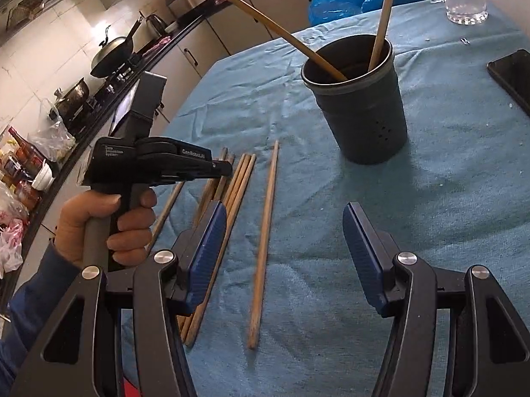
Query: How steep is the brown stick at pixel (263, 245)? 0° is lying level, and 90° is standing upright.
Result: 1 degree
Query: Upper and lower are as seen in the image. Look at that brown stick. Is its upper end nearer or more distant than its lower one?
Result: more distant
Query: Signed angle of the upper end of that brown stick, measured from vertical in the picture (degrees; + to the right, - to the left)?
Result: 7
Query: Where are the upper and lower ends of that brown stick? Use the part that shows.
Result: (276, 140) and (251, 349)
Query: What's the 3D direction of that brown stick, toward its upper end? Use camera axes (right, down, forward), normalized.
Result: (0.11, -0.83, 0.55)
